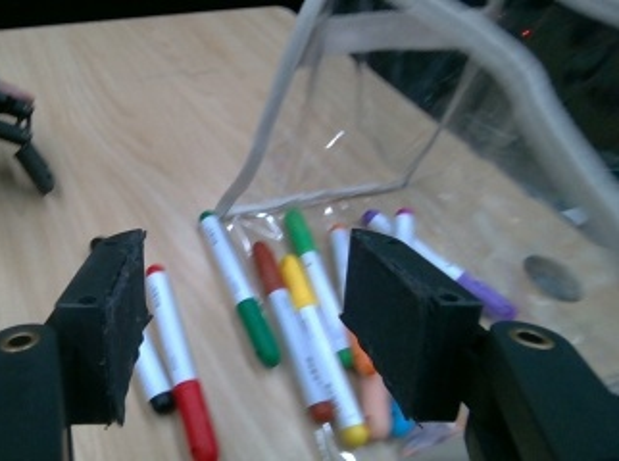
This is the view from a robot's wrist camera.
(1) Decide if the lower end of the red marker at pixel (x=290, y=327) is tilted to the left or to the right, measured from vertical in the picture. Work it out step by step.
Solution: Ends: lower (x=327, y=421); upper (x=257, y=242)
Result: right
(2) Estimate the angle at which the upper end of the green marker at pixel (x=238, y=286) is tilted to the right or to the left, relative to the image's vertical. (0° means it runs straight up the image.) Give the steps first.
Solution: Ends: upper (x=204, y=212); lower (x=274, y=365)
Result: 25 degrees left
